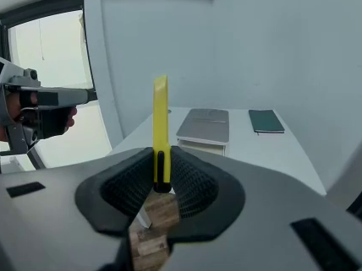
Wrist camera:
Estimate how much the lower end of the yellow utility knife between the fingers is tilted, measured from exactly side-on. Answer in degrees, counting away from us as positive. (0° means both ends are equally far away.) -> 0
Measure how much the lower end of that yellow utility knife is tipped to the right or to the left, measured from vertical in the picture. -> to the right by 1 degree
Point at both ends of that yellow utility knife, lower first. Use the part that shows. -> (162, 192) and (160, 75)
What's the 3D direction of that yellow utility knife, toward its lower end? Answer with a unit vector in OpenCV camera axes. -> (0.04, 1.00, 0.04)
